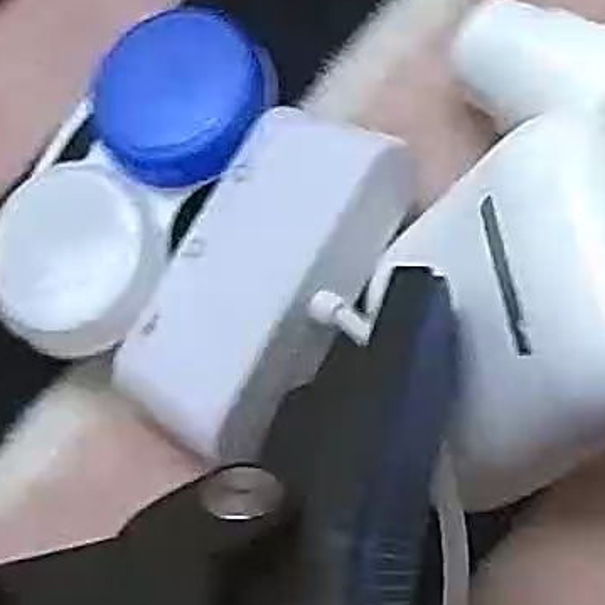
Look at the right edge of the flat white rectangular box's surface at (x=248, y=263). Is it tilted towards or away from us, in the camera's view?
towards us
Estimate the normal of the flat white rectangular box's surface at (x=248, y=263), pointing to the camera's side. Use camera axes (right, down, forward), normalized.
(-0.50, -0.25, -0.83)
